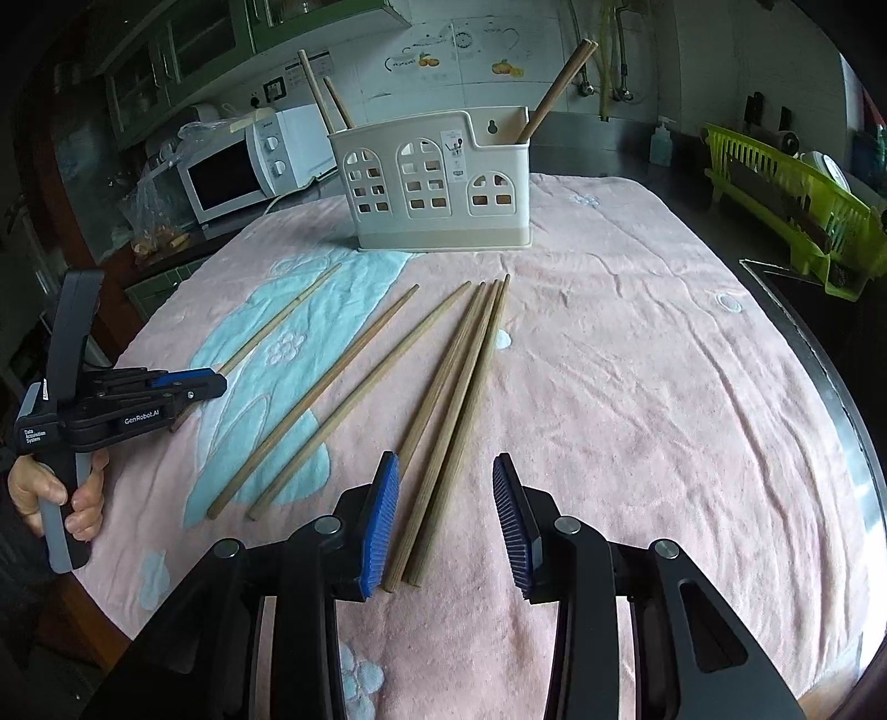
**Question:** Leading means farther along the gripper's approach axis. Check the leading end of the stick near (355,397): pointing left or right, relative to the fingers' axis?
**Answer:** Right.

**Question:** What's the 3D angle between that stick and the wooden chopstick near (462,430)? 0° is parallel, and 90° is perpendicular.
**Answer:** 17 deg.

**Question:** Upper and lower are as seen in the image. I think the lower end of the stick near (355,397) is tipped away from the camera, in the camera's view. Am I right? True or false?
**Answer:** False.

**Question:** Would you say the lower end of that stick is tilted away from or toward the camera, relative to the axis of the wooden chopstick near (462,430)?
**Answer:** Away.

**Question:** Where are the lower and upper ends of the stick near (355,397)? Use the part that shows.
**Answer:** (248,517) and (469,281)

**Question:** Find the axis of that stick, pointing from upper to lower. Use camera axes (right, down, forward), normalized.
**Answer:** x=-0.55, y=0.64, z=-0.54

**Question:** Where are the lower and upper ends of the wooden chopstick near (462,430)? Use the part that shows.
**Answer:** (411,584) and (508,274)

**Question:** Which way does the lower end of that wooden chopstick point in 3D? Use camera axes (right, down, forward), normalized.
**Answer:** x=-0.29, y=0.70, z=-0.65

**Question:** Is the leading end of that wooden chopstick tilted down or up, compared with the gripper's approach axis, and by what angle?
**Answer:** 35 deg up.

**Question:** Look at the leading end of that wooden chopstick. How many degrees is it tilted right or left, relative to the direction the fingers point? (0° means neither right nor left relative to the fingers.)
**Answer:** 20 deg right.

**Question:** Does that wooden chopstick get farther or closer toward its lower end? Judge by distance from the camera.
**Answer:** Closer.

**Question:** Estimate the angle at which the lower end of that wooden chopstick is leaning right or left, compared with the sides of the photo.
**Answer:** 17 deg left.

